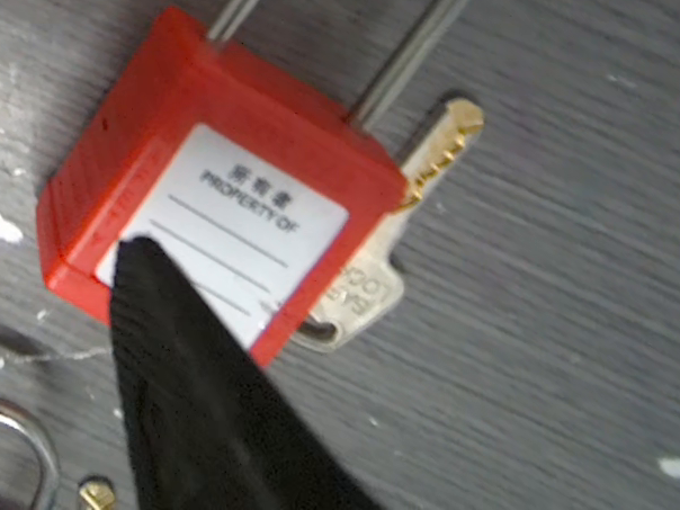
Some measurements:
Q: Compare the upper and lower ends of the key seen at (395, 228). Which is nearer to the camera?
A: Upper
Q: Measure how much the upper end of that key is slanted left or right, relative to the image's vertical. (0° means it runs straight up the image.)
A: Right by 28 degrees
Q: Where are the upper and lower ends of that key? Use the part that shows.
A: (465, 98) and (323, 361)
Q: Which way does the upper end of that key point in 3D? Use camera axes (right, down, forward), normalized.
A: x=0.47, y=-0.77, z=-0.43
